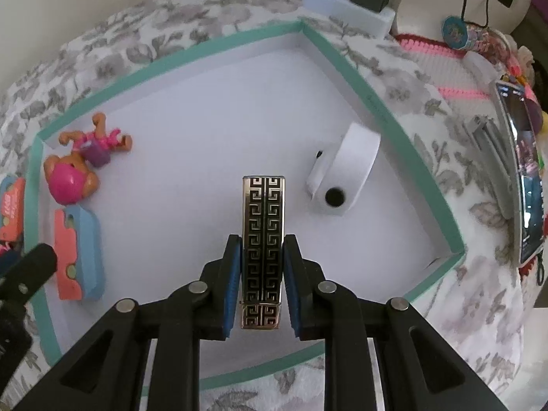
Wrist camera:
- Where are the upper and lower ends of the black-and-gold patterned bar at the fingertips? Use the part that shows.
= (264, 175) and (259, 329)
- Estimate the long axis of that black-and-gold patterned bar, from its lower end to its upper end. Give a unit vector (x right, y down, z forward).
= (0.03, -1.00, 0.03)
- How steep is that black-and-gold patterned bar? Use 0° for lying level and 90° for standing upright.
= 15 deg.
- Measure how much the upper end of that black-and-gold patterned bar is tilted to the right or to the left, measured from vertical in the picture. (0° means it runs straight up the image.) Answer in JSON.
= {"direction": "right", "degrees": 2}
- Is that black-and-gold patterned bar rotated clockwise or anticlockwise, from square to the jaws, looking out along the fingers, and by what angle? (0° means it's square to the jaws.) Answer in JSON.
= {"direction": "clockwise", "degrees": 2}
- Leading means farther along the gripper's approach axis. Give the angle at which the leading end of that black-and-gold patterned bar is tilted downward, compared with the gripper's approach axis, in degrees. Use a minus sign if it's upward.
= -67
